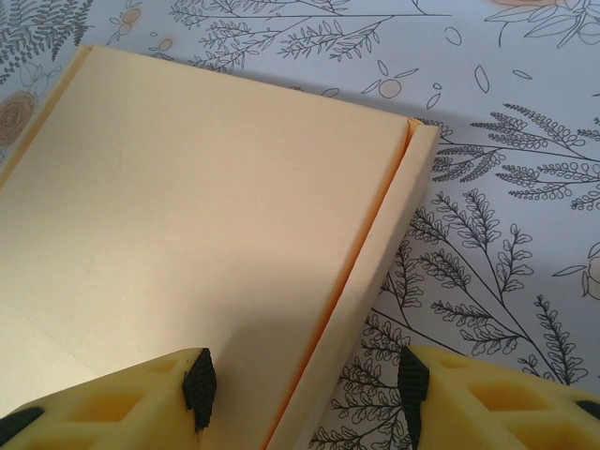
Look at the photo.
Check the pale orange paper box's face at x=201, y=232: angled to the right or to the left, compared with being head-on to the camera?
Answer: To the left
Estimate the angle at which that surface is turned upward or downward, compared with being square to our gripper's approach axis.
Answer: 43° upward
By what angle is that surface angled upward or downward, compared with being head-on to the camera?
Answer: 19° upward
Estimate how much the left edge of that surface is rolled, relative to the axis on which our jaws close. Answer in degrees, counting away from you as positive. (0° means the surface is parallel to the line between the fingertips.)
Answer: 15
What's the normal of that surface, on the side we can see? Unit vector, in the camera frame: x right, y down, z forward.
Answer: [-0.27, -0.30, -0.92]
